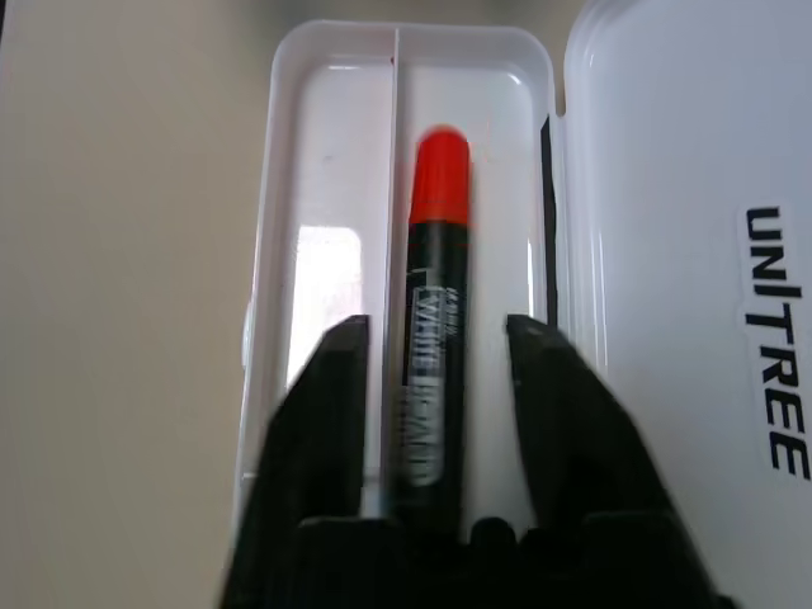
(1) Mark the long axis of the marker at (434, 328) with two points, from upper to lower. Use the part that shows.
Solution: (439, 127) and (430, 535)
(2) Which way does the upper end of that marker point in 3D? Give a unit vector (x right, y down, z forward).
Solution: x=0.03, y=-0.98, z=0.21
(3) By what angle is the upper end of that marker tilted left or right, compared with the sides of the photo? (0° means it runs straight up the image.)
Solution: right by 1°
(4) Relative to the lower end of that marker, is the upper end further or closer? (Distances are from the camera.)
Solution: further
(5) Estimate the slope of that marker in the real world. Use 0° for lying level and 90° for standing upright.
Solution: 1°
